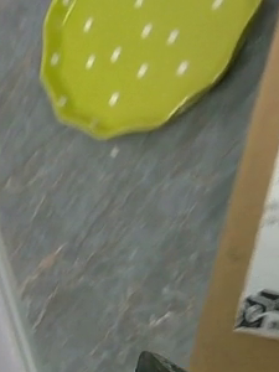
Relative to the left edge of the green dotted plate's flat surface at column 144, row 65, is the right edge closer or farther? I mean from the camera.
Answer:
Closer.
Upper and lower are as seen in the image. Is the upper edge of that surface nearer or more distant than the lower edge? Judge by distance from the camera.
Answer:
More distant.
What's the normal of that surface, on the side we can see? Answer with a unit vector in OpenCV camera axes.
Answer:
[-0.51, -0.21, -0.84]
